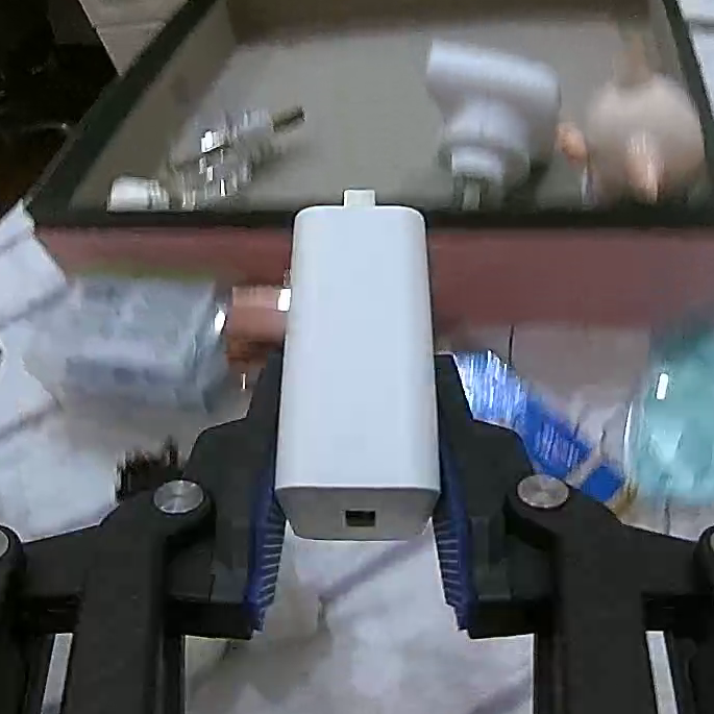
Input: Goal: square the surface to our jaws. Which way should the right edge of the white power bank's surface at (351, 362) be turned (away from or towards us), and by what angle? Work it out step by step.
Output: Normal (right, down, forward): [-0.08, -0.44, -0.90]
Line between the fingertips: [1.00, 0.00, 0.01]
Result: Turn it away from us by 5 degrees.
